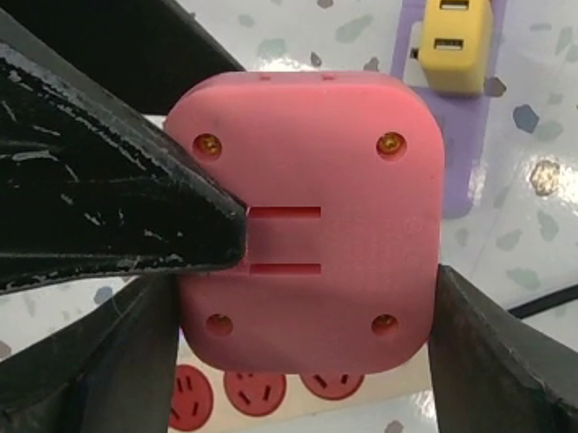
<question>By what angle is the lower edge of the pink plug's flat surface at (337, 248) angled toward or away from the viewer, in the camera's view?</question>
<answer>away by 24 degrees</answer>
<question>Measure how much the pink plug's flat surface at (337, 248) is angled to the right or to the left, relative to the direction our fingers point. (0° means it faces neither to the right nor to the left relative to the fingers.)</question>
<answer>left by 2 degrees</answer>
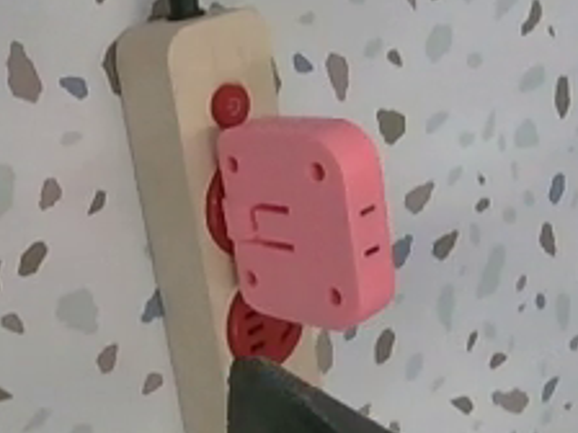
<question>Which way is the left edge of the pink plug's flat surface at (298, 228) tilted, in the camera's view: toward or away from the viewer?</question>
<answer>away</answer>
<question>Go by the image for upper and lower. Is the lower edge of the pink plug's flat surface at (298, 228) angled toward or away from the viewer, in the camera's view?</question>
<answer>away</answer>
